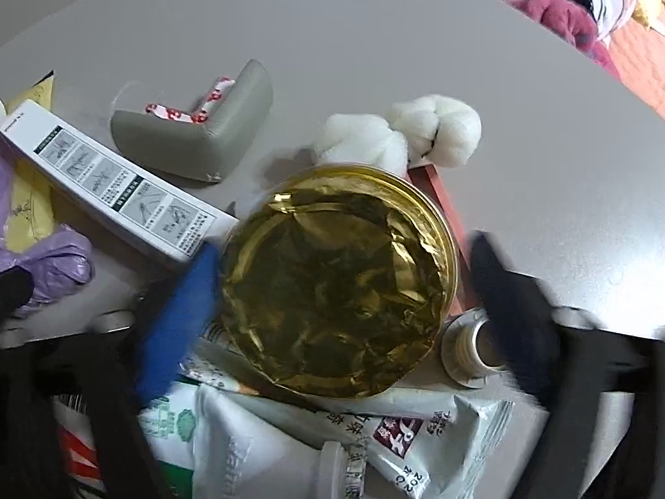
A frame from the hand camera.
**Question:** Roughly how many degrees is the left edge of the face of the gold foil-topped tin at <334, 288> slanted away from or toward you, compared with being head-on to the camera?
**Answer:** 9° away from me

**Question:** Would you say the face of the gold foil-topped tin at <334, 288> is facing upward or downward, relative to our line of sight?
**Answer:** downward

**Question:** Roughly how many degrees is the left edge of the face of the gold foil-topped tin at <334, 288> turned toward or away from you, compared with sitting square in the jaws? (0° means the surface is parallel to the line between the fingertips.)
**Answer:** 8° away from me

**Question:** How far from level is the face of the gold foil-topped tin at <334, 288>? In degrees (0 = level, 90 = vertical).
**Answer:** 32°

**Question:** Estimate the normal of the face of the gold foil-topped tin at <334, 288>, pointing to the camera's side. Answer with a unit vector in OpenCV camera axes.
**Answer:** (-0.16, 0.16, -0.97)

